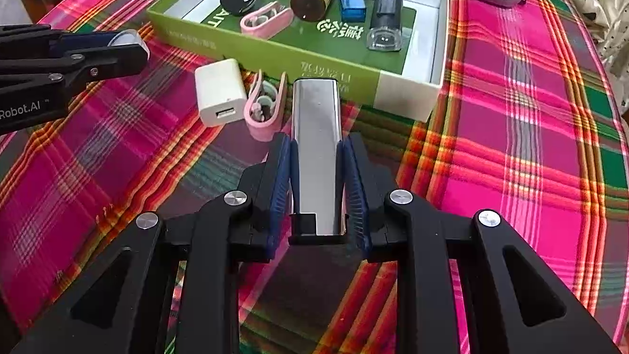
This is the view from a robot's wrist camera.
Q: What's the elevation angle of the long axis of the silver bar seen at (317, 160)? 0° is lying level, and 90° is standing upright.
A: 2 degrees
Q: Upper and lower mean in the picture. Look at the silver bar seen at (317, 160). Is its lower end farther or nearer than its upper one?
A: nearer
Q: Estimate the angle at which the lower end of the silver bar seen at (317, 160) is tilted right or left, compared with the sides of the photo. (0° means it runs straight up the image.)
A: right by 2 degrees
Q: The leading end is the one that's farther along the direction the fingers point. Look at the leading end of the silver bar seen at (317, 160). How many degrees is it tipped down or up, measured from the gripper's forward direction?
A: up by 32 degrees
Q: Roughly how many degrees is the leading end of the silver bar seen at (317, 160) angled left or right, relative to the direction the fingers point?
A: left by 2 degrees
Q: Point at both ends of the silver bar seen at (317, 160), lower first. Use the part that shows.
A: (320, 242) and (314, 78)
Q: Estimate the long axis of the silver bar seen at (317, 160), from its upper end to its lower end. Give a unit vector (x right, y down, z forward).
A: (0.03, 0.93, -0.37)
